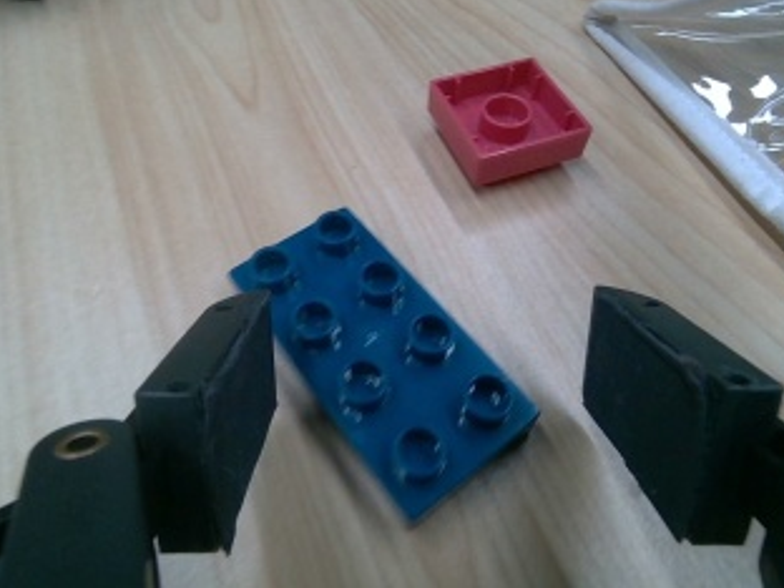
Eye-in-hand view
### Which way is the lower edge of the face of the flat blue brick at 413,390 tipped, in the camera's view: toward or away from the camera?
Toward.

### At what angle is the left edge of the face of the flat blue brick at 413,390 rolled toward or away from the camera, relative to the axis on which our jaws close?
2 degrees away.

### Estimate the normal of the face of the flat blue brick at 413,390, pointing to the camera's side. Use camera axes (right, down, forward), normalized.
[-0.02, -0.48, -0.87]

